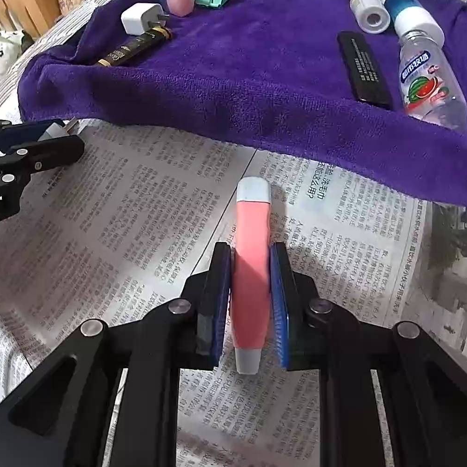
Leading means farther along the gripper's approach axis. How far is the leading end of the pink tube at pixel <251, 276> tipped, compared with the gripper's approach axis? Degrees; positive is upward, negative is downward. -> 47
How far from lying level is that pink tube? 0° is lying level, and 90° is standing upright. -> 0°
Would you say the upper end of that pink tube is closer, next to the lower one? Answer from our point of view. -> No
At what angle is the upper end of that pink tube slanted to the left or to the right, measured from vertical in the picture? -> 2° right
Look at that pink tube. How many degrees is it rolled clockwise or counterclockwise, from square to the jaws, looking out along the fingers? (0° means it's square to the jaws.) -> 2° CW
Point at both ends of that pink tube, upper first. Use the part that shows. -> <254, 176> and <248, 374>
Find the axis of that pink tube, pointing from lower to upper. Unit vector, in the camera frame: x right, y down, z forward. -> x=0.05, y=-0.95, z=0.30
